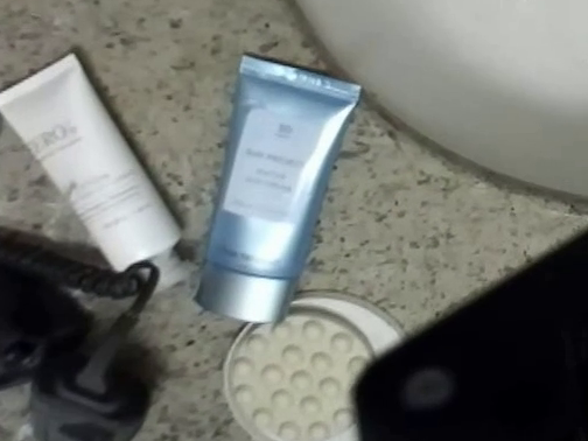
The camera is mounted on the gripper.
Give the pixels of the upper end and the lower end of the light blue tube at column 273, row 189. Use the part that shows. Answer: column 305, row 67 and column 240, row 320
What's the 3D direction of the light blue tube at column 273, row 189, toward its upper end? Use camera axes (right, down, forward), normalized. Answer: (0.19, -0.93, -0.30)
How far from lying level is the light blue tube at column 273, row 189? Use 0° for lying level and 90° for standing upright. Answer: 8 deg
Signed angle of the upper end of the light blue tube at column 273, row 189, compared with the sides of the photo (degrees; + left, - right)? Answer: -14
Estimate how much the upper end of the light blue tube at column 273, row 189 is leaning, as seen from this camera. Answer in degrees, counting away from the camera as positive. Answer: -16
